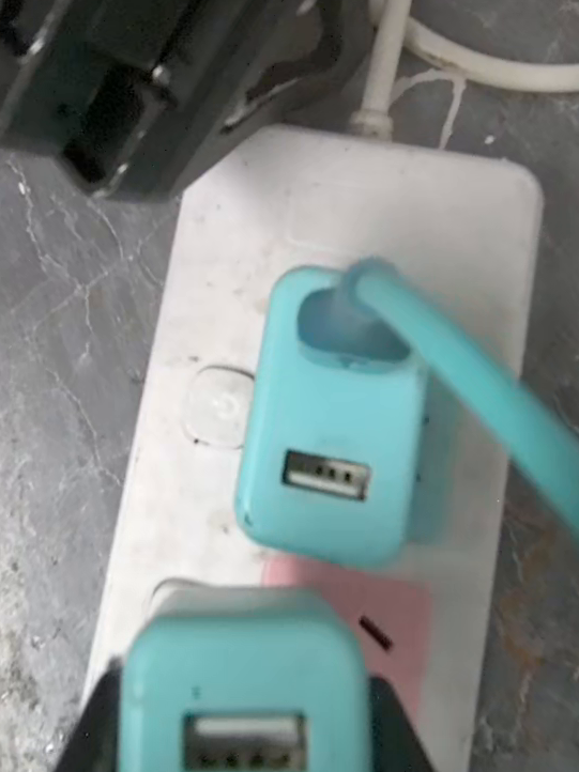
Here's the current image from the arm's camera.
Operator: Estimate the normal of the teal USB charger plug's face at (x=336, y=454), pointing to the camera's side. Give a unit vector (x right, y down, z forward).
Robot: x=-0.05, y=0.02, z=-1.00
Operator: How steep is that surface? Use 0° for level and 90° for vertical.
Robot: 5 degrees.
